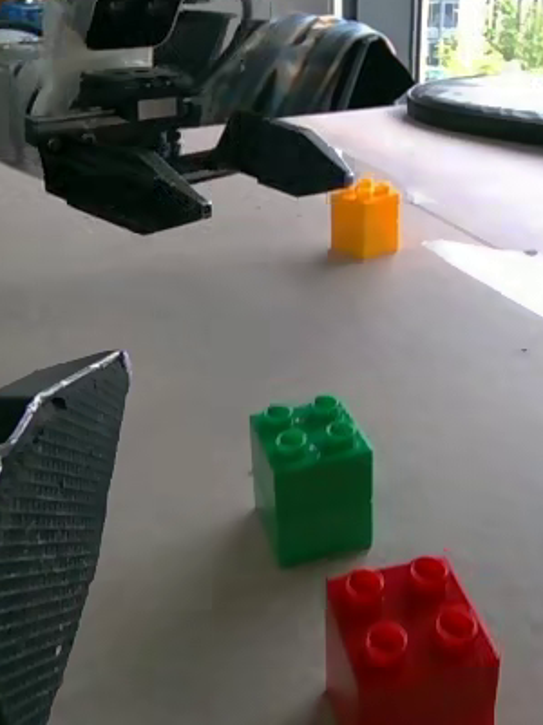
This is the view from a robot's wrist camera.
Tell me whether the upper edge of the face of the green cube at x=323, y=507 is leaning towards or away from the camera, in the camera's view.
towards
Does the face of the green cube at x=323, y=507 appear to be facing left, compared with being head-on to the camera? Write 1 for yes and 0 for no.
0
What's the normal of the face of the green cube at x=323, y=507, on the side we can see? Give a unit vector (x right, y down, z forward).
(0.21, 0.49, -0.85)
